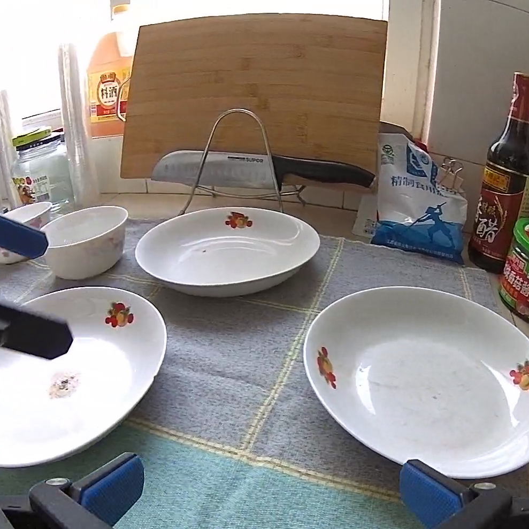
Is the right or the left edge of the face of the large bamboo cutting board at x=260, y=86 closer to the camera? Right
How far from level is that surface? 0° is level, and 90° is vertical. 71 deg
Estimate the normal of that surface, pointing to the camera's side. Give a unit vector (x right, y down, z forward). (-0.22, 0.15, -0.96)
